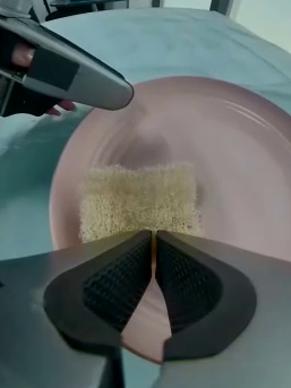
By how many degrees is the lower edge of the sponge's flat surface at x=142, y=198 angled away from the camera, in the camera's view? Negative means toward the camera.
-5

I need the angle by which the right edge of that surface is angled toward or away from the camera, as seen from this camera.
5° toward the camera

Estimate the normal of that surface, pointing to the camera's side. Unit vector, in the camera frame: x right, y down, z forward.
(-0.06, -0.11, -0.99)

